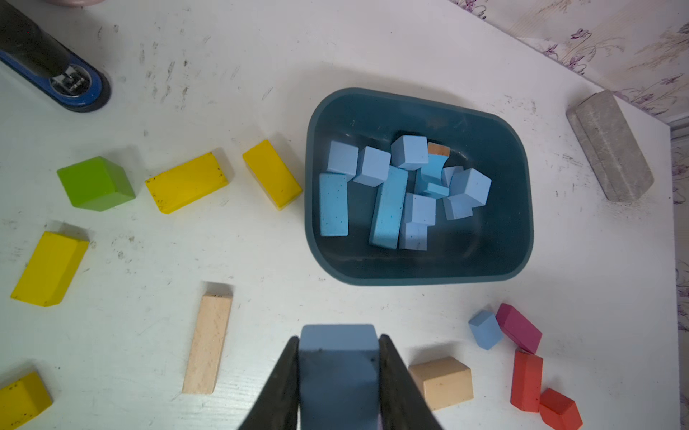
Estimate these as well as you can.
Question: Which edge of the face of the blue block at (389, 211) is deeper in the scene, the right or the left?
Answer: right

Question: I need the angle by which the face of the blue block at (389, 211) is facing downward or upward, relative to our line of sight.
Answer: up by 8 deg

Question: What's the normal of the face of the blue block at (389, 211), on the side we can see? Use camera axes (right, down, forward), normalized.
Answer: x=0.26, y=-0.11, z=-0.96

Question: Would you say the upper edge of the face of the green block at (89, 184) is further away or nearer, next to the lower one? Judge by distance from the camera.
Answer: further away

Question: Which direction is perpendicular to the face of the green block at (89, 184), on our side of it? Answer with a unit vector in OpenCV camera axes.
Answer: x=0.29, y=-0.08, z=-0.95

